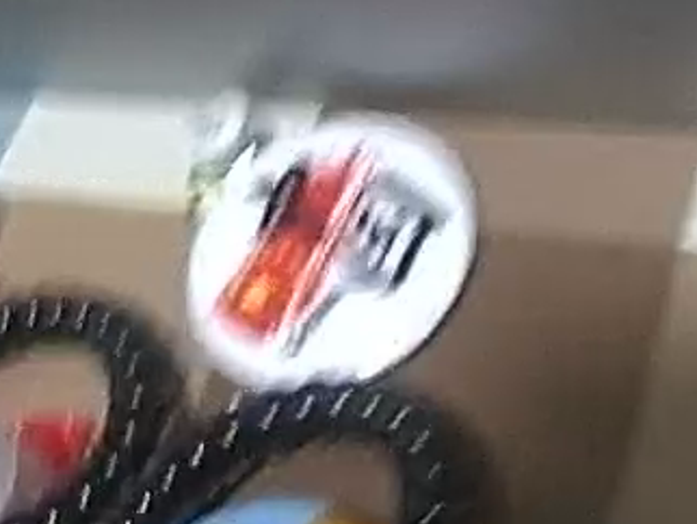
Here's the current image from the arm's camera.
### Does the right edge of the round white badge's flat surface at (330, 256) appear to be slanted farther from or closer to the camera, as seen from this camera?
Closer

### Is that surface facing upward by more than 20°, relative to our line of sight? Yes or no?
Yes

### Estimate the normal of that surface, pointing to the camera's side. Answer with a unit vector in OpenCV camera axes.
[-0.36, -0.46, -0.81]

